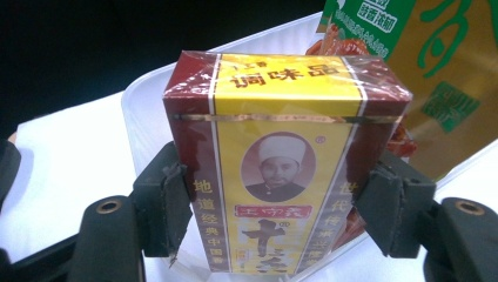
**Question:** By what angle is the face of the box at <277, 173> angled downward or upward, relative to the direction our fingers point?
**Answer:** 24° downward.

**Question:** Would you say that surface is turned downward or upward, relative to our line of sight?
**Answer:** Downward.

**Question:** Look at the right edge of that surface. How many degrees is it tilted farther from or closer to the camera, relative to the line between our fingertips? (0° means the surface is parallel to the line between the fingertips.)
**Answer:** 1° closer to the camera.

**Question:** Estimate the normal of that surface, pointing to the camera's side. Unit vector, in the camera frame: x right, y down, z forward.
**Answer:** [-0.01, 0.67, -0.74]

